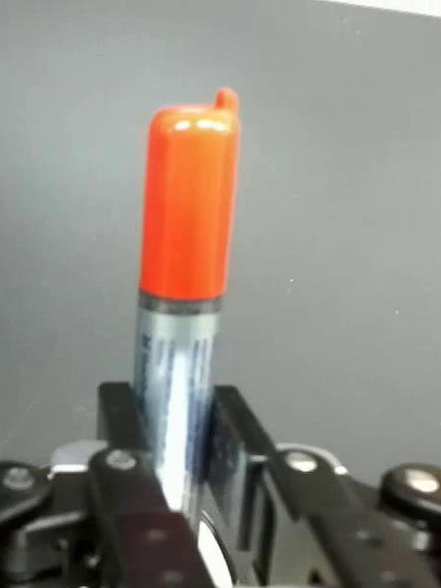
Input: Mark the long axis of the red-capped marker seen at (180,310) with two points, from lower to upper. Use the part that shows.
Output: (167,523) and (193,88)
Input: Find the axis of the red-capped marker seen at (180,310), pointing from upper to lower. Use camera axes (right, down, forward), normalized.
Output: [-0.06, 0.97, 0.25]
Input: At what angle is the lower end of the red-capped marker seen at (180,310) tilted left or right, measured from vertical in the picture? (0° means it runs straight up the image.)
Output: 3 degrees left
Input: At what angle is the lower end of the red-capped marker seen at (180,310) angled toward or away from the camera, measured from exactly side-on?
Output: 17 degrees away
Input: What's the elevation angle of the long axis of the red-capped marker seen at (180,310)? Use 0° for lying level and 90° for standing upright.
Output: 27 degrees
